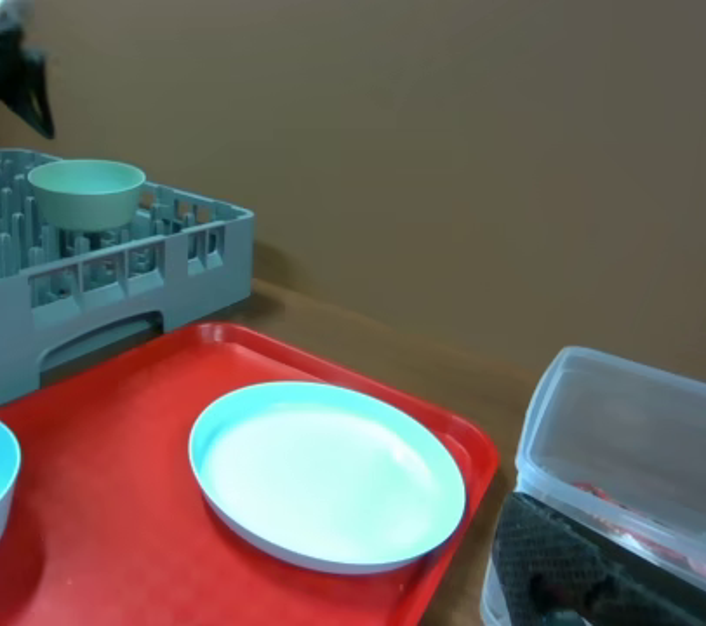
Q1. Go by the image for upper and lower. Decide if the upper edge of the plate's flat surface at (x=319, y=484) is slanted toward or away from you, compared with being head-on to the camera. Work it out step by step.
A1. Normal (right, down, forward): x=0.18, y=-0.90, z=-0.40
Result: away

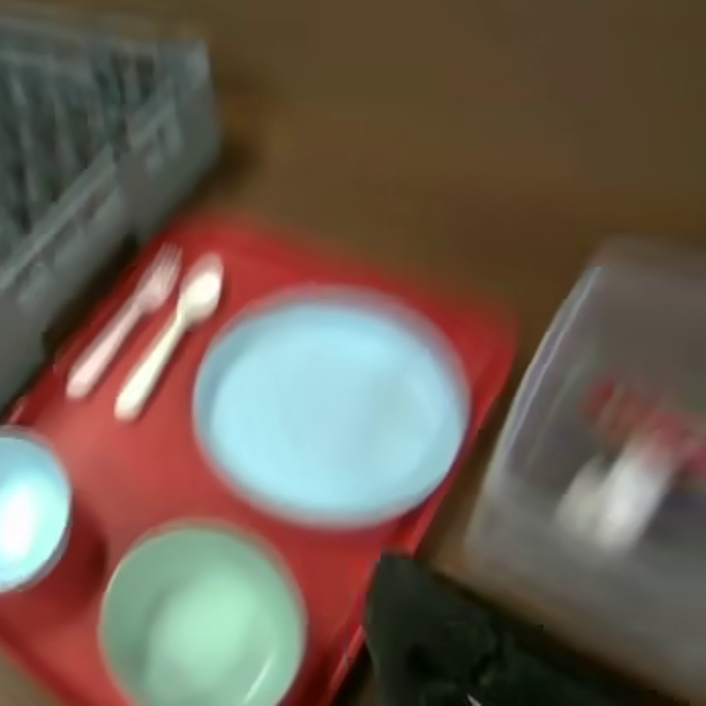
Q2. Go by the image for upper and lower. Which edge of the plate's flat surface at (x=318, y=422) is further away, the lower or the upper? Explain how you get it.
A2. Normal (right, down, forward): x=0.08, y=-0.53, z=-0.84
Result: upper

